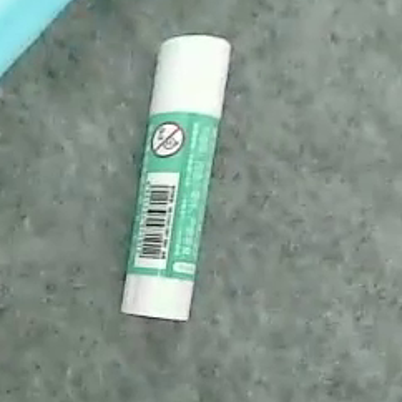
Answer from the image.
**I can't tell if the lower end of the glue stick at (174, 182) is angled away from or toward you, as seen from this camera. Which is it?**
toward

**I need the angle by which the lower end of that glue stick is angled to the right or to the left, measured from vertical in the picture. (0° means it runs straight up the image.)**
9 degrees left

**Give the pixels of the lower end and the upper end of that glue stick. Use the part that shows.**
(153, 317) and (197, 35)

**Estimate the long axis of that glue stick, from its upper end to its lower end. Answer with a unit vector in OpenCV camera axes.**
x=-0.11, y=0.98, z=-0.14

